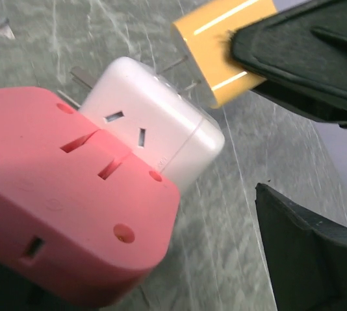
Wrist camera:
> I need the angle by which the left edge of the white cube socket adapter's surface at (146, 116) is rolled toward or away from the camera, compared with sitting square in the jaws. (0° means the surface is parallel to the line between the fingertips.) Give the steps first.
Normal (right, down, forward): x=-0.08, y=0.17, z=-0.98
Line between the fingertips: x=0.99, y=0.01, z=-0.11
Result: Toward by 2 degrees.
